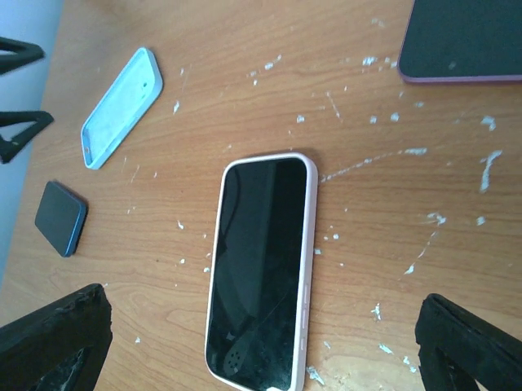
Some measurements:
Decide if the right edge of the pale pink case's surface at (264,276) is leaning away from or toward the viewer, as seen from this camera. toward the viewer
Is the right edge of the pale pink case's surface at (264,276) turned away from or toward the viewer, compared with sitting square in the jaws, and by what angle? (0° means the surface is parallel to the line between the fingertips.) toward the viewer by 36°
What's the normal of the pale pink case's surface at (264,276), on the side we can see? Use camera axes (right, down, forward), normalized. [-0.60, -0.18, -0.78]
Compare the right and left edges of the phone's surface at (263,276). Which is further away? the left edge
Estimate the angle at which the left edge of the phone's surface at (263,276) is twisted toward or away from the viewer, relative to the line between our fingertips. away from the viewer by 36°
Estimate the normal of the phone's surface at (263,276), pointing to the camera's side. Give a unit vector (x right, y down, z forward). [-0.60, -0.18, -0.78]
